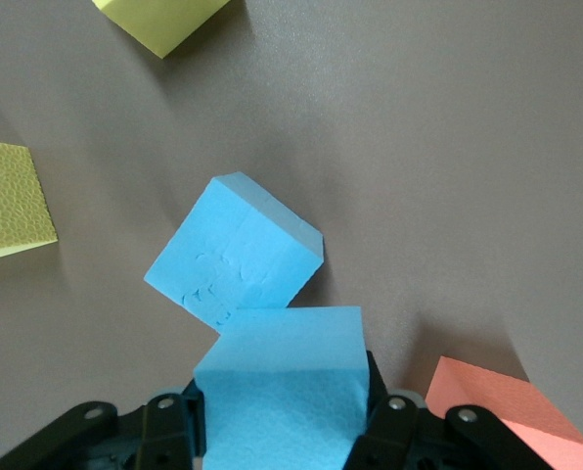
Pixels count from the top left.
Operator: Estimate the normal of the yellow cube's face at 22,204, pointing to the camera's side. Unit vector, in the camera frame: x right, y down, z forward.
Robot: [0.96, -0.24, -0.16]
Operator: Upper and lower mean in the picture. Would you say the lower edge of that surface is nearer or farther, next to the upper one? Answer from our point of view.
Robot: nearer
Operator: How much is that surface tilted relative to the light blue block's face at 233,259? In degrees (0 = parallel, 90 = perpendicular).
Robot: 87 degrees
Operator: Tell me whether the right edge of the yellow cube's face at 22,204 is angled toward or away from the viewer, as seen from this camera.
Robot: away from the viewer
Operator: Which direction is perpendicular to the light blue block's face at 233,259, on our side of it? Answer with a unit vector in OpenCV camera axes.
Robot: [-0.07, 0.13, -0.99]
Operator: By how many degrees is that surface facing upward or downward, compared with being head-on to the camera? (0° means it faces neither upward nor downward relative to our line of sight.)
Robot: 11 degrees downward
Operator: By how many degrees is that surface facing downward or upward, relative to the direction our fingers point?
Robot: 3 degrees downward
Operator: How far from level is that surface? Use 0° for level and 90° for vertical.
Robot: 2 degrees
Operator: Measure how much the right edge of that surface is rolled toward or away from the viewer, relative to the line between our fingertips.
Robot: 0 degrees
